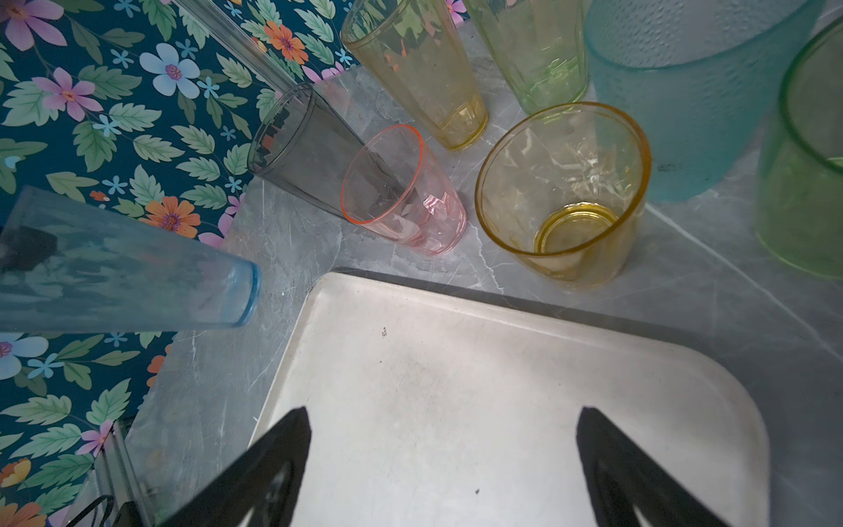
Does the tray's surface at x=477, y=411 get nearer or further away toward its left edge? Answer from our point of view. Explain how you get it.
Normal (right, down, forward): (-0.57, -0.35, -0.74)
Result: further away
